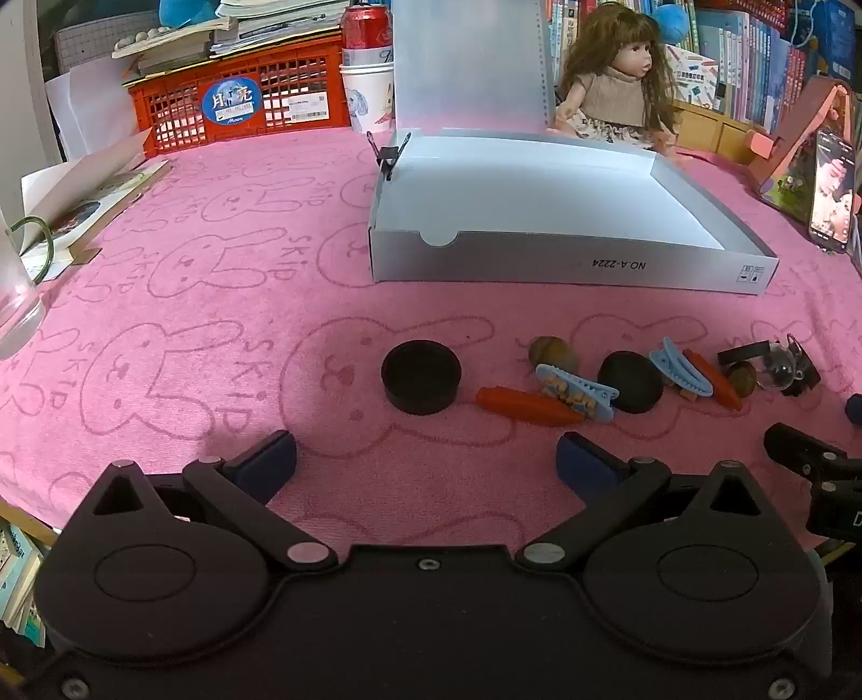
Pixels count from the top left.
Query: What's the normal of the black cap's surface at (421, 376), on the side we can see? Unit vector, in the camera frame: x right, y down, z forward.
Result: [0.01, -0.65, -0.76]
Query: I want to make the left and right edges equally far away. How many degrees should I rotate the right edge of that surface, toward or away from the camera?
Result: turn it away from the camera by 1 deg
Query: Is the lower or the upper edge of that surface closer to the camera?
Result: lower
